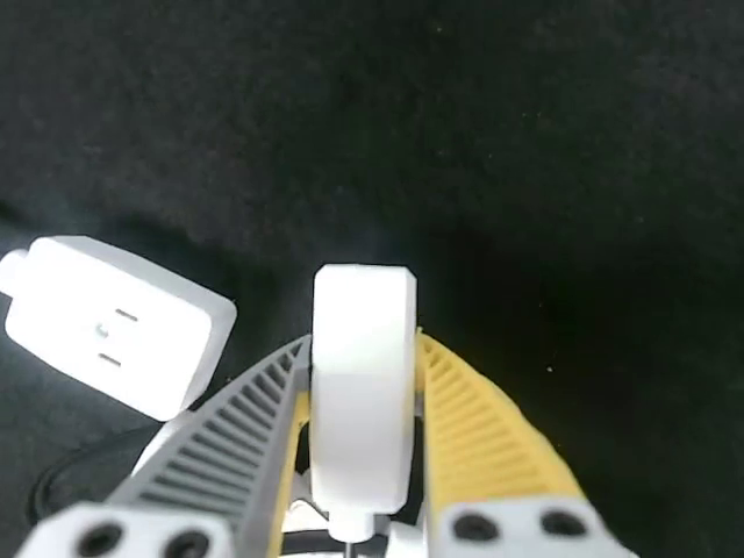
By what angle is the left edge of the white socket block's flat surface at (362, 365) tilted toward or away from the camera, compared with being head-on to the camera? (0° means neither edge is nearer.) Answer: Away from the camera by 8°
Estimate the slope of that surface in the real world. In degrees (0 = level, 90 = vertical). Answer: 9°
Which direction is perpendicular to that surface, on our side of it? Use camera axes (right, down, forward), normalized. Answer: x=-0.11, y=-0.03, z=-0.99
